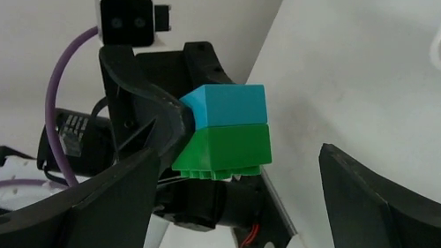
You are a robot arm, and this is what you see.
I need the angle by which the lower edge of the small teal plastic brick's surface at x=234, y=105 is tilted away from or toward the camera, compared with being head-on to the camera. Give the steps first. Normal (right, down, forward): [0.26, 0.06, -0.96]
Result: 0°
